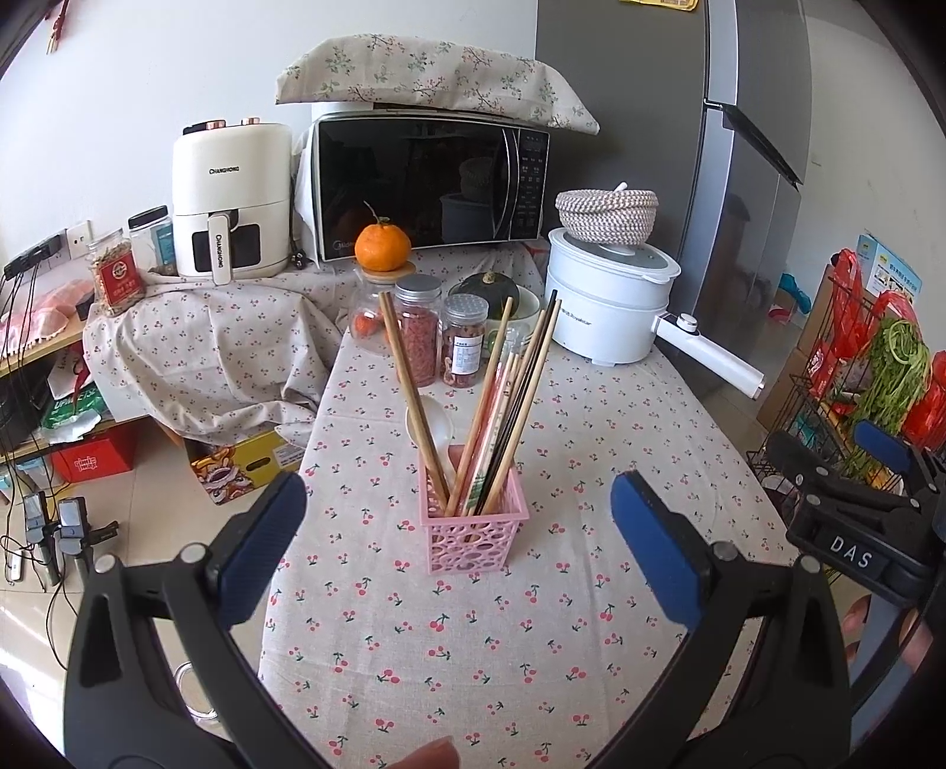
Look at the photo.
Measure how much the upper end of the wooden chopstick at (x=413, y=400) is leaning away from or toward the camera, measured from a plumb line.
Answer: 17° away
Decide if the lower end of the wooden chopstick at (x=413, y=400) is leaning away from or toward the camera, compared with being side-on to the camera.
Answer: away
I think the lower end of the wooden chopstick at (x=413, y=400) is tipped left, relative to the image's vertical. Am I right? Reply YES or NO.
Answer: NO
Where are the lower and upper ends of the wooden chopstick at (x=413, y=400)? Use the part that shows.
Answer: (x=446, y=508) and (x=382, y=291)
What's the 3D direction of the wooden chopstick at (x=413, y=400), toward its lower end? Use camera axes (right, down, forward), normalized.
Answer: [0.20, 0.90, 0.38]
